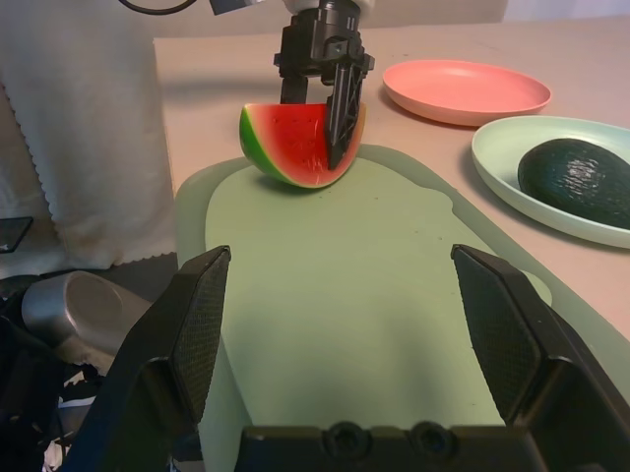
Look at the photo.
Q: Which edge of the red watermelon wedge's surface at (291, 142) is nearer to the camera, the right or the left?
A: The left edge.
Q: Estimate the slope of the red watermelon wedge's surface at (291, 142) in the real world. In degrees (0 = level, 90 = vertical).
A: 64 degrees.
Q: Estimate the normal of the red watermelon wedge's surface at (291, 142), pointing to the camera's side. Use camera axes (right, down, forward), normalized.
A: [0.66, 0.09, -0.75]
